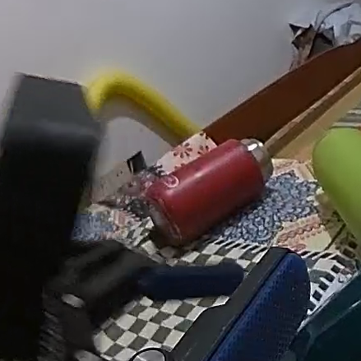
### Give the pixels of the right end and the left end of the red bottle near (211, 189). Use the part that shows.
(268, 153) and (155, 225)

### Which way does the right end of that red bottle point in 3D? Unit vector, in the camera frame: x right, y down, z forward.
x=0.82, y=-0.46, z=0.35

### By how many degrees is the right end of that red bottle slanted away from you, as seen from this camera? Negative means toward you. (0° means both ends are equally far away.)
23

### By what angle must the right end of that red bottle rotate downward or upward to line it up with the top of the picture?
turn it downward by 32°

